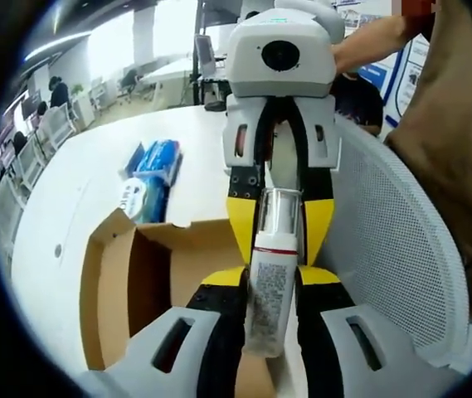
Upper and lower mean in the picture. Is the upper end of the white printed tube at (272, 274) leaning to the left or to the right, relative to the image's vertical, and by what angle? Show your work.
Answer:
Ends: upper (280, 189); lower (261, 356)
Result: 6 deg right.
